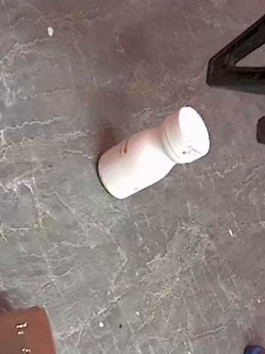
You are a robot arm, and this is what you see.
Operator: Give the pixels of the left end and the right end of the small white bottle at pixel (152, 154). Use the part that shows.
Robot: (102, 184) and (204, 123)
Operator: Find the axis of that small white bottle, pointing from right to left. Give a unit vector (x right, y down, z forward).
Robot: [-0.75, 0.40, 0.52]
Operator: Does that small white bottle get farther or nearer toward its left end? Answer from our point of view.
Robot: Farther.
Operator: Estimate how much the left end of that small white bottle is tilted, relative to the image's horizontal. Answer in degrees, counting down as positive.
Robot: 31
